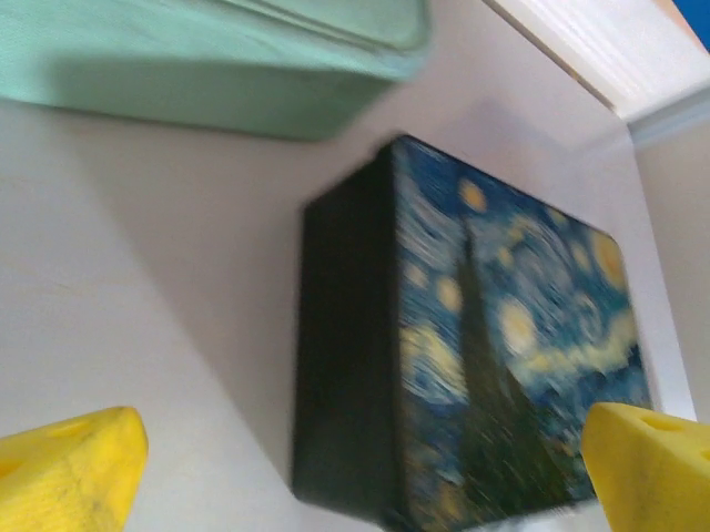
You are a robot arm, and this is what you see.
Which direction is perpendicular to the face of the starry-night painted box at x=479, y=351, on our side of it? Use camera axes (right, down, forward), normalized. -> (0.60, -0.25, -0.76)
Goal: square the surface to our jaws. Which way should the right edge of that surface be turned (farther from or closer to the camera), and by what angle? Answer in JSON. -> {"turn": "closer", "degrees": 38}
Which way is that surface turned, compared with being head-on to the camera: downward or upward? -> Up.
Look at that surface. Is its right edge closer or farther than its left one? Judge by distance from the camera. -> Farther.
